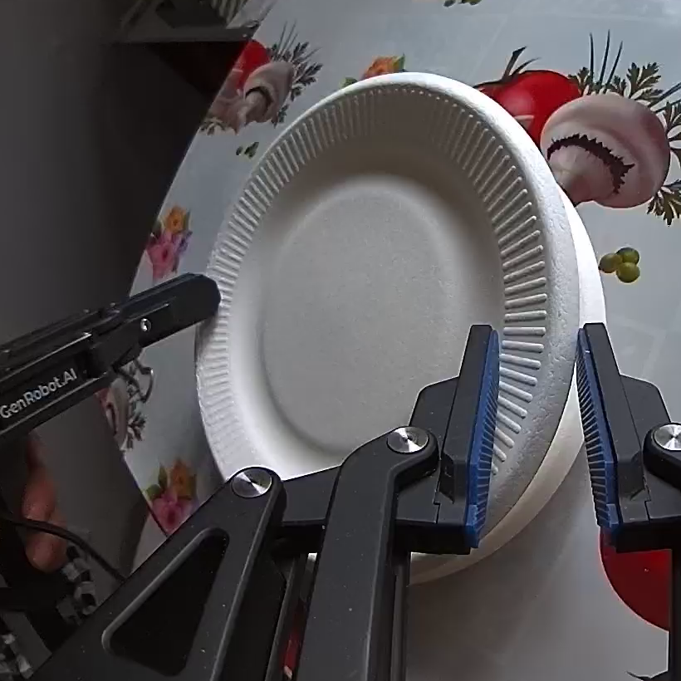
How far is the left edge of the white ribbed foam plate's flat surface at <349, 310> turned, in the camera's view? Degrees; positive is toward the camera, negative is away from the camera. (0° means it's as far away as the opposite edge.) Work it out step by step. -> Normal (right, down, forward): (-0.64, -0.12, -0.76)
Result: -39
